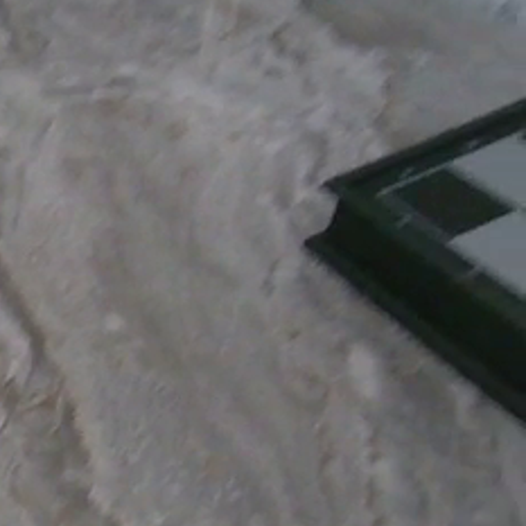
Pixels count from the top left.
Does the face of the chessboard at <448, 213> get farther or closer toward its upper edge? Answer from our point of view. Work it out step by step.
Normal (right, down, forward): (0.18, -0.71, -0.68)
Result: farther
